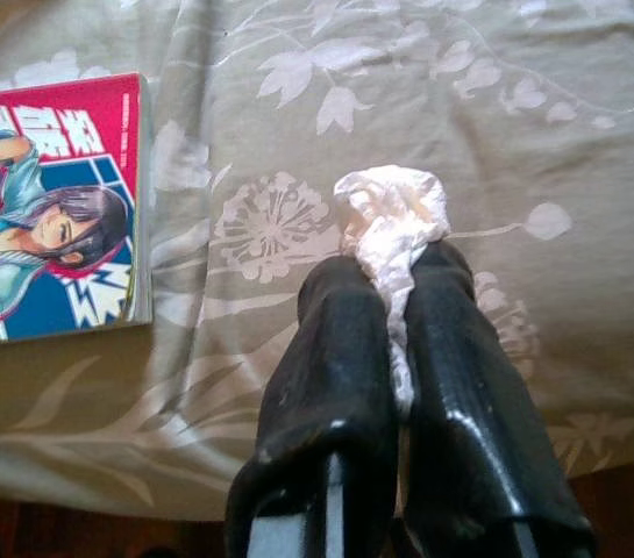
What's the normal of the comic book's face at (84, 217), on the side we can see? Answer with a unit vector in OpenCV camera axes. [-0.03, -0.31, -0.95]
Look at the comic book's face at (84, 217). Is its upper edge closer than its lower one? No
